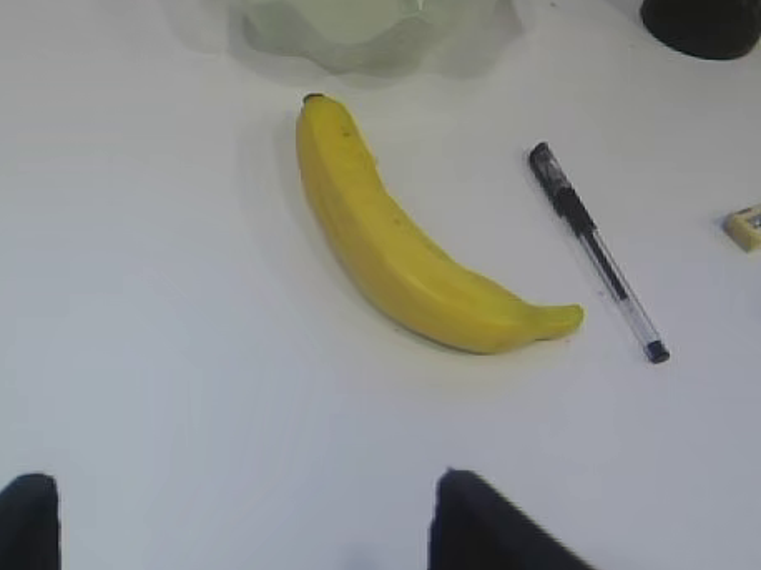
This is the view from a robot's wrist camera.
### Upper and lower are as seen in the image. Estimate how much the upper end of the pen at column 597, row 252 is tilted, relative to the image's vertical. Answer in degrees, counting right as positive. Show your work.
Ends: upper column 533, row 148; lower column 664, row 361
Result: -31

